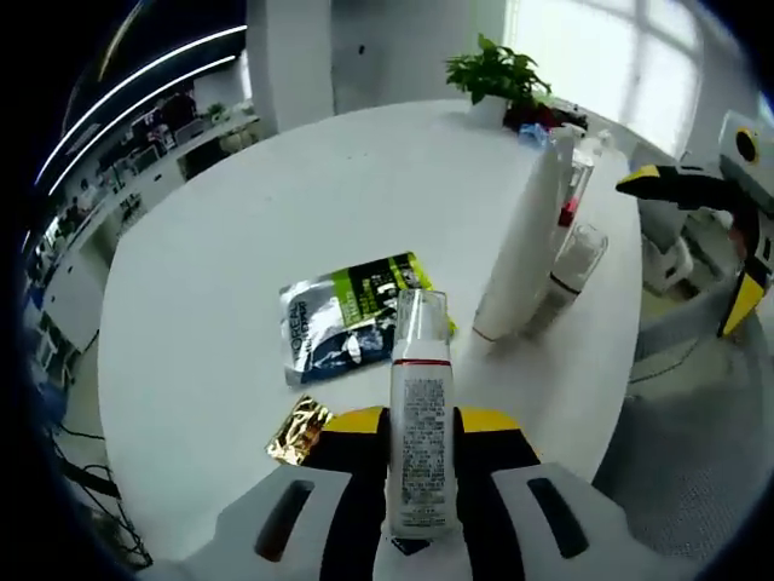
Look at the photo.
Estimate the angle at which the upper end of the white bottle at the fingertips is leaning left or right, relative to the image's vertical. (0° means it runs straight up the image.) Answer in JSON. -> {"direction": "none", "degrees": 0}
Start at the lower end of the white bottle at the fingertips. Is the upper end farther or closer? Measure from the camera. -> Farther.
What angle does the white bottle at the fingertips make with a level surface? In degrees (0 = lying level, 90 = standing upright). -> 1 degree.
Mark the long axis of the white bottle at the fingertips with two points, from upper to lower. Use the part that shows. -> (420, 289) and (422, 538)
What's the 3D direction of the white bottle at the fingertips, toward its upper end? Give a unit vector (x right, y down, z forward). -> (0.07, -0.77, 0.63)
